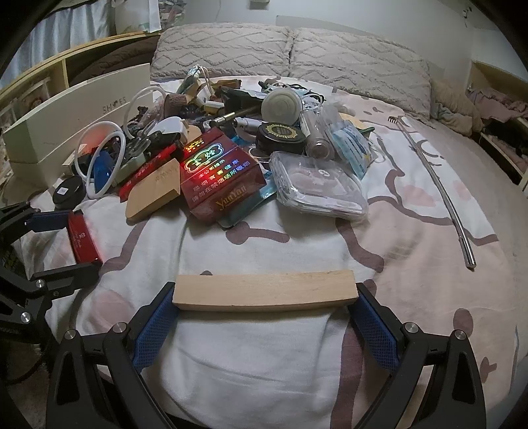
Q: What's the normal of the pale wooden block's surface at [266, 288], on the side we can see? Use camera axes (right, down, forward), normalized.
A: x=-0.02, y=-0.70, z=-0.71
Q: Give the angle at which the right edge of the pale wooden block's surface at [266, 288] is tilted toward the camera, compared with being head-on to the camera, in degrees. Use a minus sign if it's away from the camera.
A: 1
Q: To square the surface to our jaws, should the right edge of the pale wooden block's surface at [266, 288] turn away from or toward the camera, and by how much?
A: Turn it 1 degree away from the camera
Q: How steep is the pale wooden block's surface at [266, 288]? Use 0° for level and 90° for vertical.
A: 3 degrees
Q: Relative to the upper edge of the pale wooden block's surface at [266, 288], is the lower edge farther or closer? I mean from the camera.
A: Closer
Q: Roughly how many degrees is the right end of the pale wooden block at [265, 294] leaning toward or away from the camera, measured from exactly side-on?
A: 0 degrees
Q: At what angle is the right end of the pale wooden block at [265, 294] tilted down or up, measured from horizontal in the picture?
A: 2 degrees up
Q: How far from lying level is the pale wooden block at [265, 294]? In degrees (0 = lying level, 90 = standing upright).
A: 3 degrees
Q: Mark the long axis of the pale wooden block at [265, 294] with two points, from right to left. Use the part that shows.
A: [357, 285] and [172, 293]
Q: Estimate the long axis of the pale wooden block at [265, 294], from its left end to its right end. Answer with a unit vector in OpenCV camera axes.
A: x=1.00, y=-0.04, z=0.01
